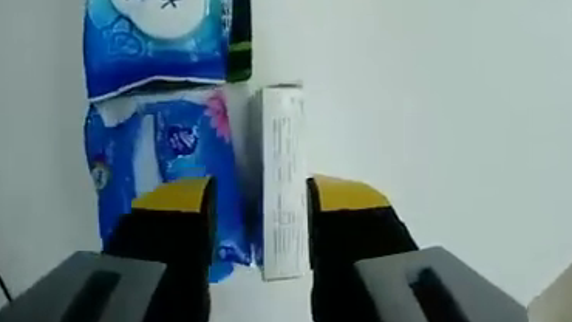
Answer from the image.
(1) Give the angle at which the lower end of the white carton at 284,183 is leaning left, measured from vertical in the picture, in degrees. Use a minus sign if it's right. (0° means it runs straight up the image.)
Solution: -1
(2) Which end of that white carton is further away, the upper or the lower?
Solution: the lower end
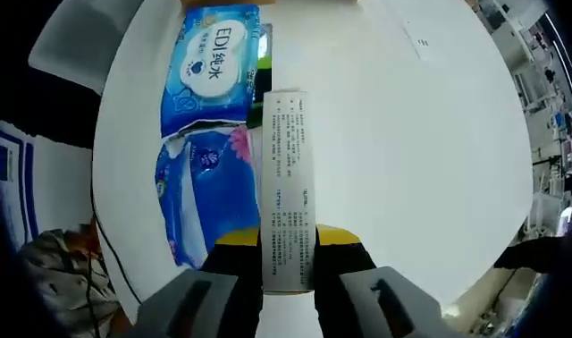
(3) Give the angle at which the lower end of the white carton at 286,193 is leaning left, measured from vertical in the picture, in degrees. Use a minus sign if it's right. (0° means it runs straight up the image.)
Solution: 0
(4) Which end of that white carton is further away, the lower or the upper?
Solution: the upper end
